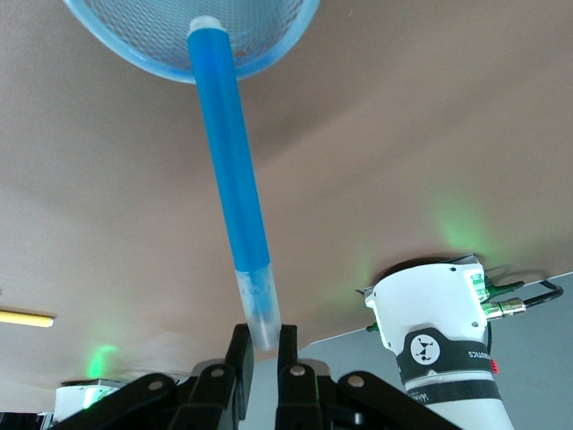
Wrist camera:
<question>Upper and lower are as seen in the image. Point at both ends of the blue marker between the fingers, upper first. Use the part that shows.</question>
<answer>(204, 16) and (271, 349)</answer>
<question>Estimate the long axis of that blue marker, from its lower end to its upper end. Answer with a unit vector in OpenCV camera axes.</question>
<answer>[-0.16, -0.95, -0.26]</answer>
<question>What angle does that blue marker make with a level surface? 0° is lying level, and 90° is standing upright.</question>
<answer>39 deg.</answer>
